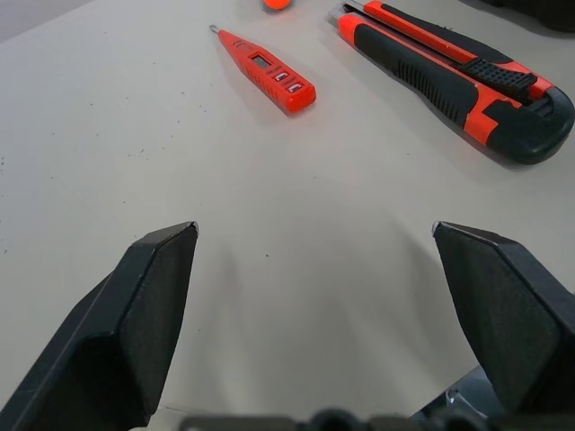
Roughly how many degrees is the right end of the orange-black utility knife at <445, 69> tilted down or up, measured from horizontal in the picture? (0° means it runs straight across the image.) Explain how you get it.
Ends: right <565, 141>; left <335, 4>
Result: 31° down
